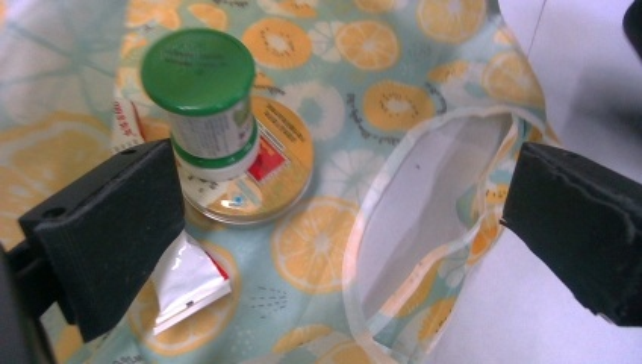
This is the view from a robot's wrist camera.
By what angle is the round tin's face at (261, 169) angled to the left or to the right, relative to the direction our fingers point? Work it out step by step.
Normal (right, down, forward): (0.13, -0.40, -0.91)
Fingers: (0.00, -0.30, 0.95)
Result: 10 degrees to the right
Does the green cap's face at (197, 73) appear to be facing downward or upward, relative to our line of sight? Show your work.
Normal (right, down, forward): (0.14, -0.41, -0.90)
Result: upward
